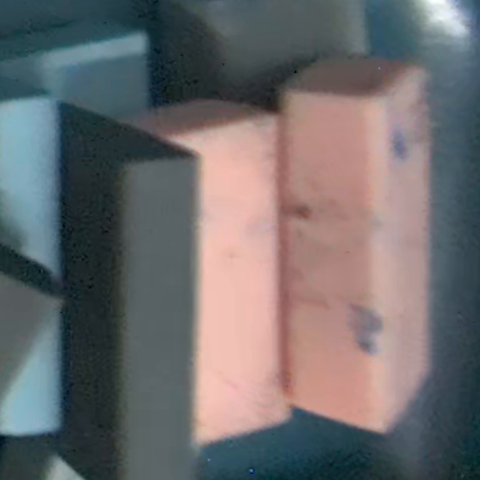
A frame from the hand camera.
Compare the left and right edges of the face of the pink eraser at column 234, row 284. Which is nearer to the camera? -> Left.
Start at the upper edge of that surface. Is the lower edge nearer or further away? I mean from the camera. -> Further away.
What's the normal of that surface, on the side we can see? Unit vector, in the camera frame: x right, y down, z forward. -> (0.73, 0.31, -0.61)
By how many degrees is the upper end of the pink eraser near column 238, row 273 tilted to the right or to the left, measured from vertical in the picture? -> Left by 1°.
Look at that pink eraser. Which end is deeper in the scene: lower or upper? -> Lower.
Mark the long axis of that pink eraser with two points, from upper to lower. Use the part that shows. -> column 234, row 101 and column 243, row 455
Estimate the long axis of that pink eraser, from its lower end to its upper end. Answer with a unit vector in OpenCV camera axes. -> (0.06, -0.92, -0.39)
